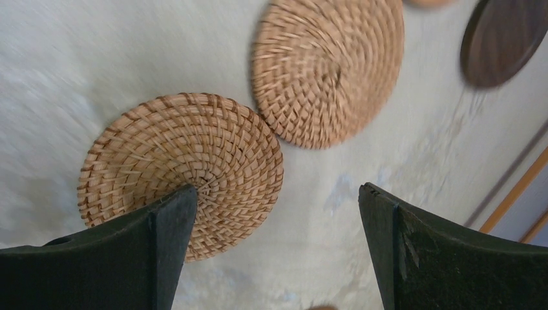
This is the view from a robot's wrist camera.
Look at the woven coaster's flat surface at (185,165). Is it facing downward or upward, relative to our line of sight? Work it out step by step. Normal (right, down, forward): x=0.37, y=0.43, z=-0.82
Result: downward
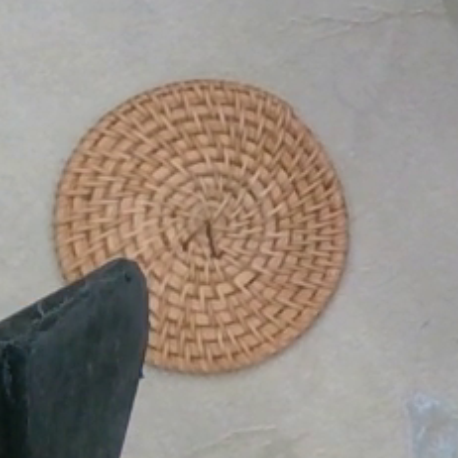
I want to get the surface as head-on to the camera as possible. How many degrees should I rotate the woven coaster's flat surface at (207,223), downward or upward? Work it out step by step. Normal (right, down, forward): x=0.06, y=-0.02, z=-1.00
Result: turn it downward by 1 degree
